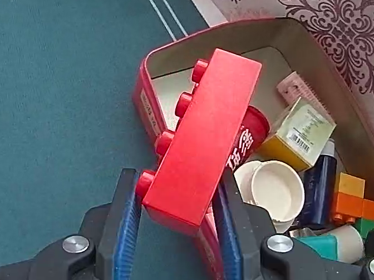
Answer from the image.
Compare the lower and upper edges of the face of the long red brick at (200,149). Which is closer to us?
Lower
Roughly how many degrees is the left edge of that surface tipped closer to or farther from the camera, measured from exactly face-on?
Closer by 3 degrees
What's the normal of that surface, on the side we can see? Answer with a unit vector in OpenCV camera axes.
x=0.02, y=-0.36, z=-0.93
